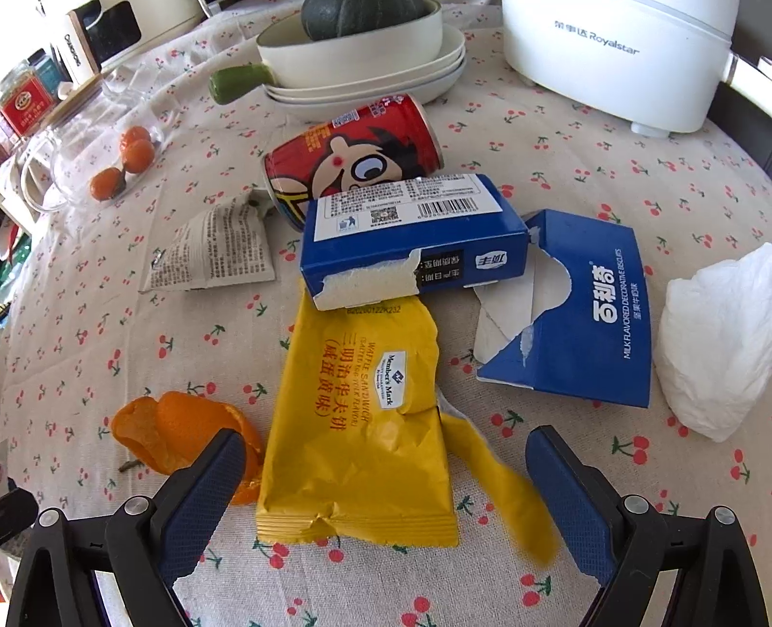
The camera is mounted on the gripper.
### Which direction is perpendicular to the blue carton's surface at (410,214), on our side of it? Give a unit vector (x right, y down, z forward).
x=-0.13, y=-0.64, z=-0.75

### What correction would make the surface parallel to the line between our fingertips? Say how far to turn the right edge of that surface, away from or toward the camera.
turn it 8° away from the camera

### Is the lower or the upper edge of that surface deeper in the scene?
upper

